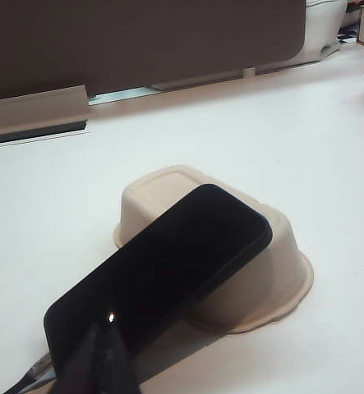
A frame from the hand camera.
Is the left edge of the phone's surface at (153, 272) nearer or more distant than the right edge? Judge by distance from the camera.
more distant

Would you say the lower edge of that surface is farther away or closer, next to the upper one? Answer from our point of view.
closer

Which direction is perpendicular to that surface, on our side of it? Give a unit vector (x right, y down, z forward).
[-0.36, -0.64, -0.67]

